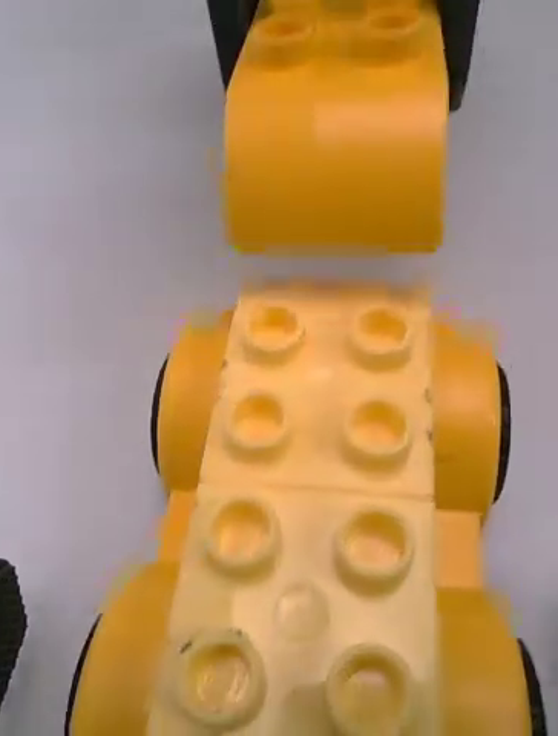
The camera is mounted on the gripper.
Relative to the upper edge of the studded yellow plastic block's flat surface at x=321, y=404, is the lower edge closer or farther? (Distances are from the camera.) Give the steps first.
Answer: Normal (right, down, forward): [-0.10, -0.55, -0.83]
Result: Closer.
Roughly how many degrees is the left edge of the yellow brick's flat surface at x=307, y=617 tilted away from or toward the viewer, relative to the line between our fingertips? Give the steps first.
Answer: Normal (right, down, forward): [-0.10, -0.57, -0.82]
Line between the fingertips: [1.00, -0.01, -0.04]
Result: Away from the viewer by 3 degrees.
